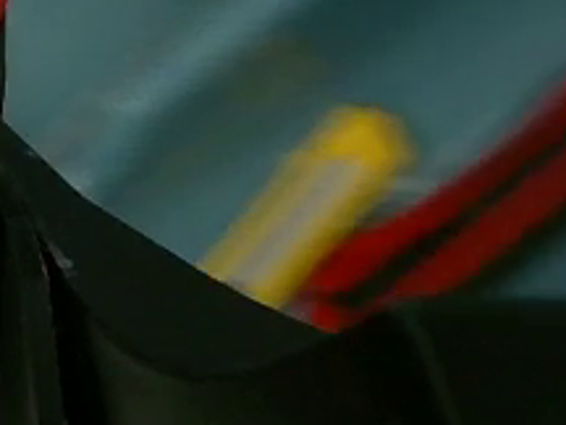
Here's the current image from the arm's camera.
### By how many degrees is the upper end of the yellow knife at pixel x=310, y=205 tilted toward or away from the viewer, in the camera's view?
away by 7°

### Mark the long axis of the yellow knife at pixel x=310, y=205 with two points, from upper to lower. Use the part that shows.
x=390, y=113 and x=231, y=294

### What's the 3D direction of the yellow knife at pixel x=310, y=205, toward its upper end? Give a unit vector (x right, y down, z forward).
(0.64, -0.76, 0.10)

